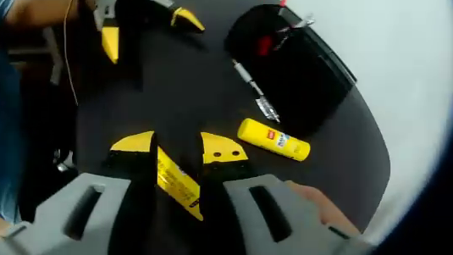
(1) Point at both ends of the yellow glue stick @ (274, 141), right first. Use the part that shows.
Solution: (308, 154) and (240, 126)
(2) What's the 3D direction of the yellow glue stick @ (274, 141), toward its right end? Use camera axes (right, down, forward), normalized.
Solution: x=0.88, y=0.43, z=0.20
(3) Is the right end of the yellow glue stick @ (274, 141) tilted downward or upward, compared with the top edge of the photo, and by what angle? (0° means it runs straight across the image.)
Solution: 22° down.
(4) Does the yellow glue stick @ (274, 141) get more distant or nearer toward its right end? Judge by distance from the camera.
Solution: More distant.
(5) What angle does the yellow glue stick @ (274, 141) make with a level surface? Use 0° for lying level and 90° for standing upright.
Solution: 0°.
